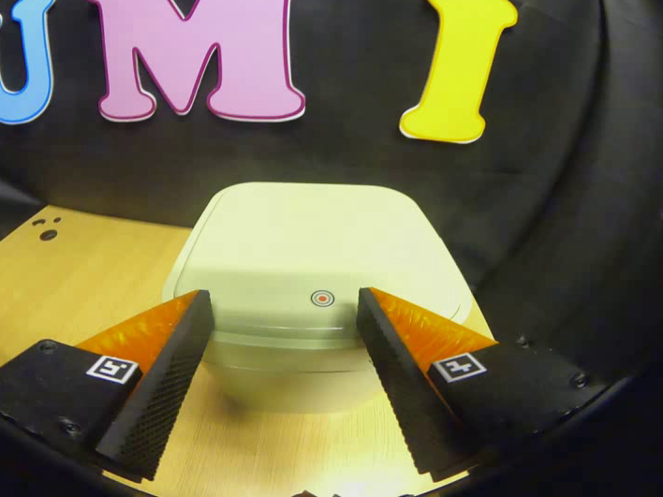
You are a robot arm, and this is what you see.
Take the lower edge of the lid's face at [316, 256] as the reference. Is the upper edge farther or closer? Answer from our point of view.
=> farther
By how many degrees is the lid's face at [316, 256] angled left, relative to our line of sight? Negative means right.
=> -5
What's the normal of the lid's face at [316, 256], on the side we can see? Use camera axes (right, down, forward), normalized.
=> x=0.08, y=-0.74, z=-0.67
